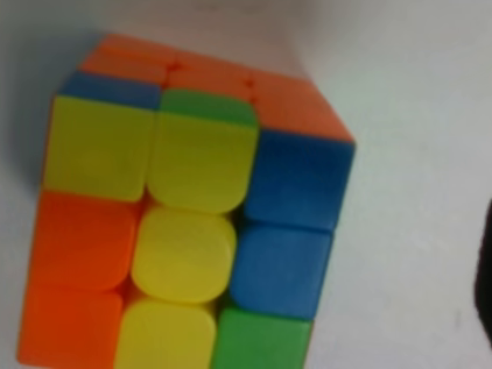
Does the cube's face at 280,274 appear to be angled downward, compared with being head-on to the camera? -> yes
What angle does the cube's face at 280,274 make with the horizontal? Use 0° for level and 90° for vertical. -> 5°
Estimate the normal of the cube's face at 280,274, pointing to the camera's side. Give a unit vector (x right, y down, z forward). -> x=0.03, y=0.29, z=-0.96
